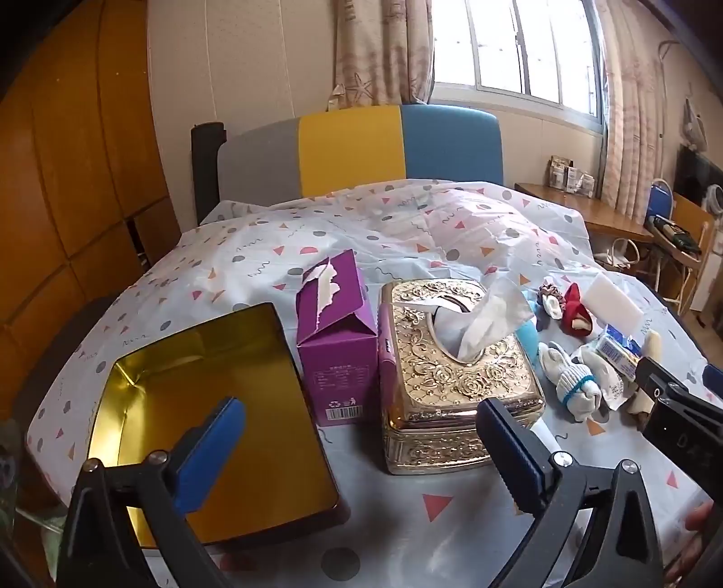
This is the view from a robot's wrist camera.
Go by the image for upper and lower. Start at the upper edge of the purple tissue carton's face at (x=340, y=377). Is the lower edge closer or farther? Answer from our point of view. Farther.
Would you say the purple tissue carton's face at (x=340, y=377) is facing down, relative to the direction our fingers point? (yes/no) Yes.
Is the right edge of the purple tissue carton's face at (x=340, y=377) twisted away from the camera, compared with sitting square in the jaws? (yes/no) Yes.
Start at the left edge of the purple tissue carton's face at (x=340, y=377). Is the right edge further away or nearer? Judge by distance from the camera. Further away.
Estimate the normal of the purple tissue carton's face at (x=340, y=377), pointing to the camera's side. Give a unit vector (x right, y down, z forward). (0.16, 0.53, -0.83)
